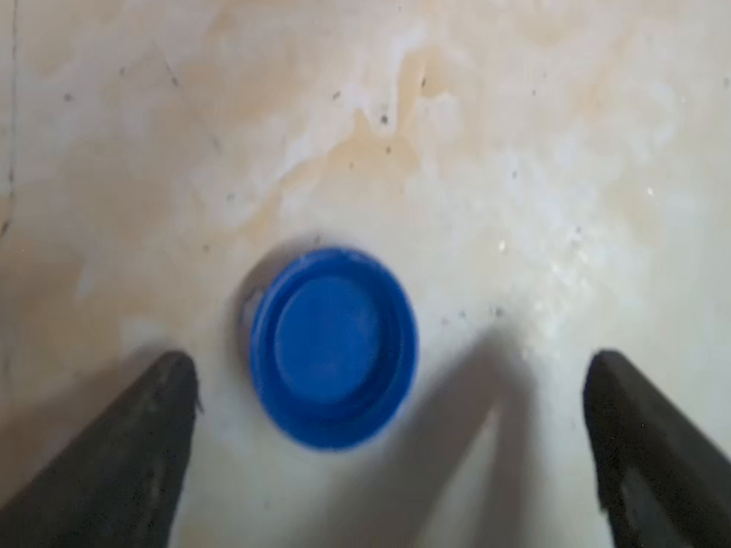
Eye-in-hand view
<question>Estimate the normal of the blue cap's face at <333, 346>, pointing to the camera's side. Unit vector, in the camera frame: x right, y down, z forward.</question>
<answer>[0.14, 0.00, -0.99]</answer>
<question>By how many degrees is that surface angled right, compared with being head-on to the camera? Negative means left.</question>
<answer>5</answer>
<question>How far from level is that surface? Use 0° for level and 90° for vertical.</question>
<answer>2 deg</answer>
